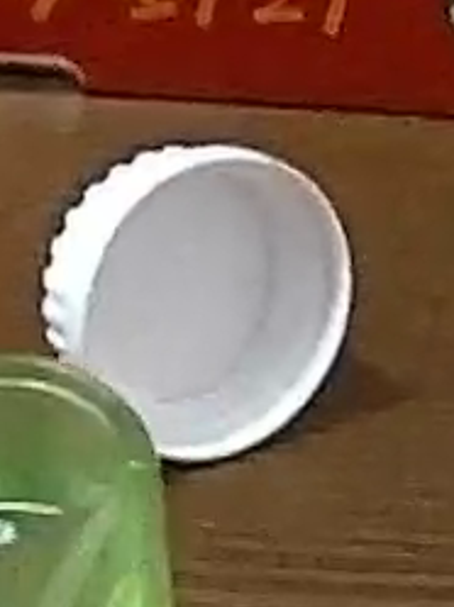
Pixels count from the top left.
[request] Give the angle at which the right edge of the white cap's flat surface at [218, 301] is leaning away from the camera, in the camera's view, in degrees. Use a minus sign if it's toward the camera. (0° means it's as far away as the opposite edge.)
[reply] 23
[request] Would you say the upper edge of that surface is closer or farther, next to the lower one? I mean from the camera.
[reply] closer
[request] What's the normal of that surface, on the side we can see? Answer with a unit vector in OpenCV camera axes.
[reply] [0.39, 0.15, -0.91]
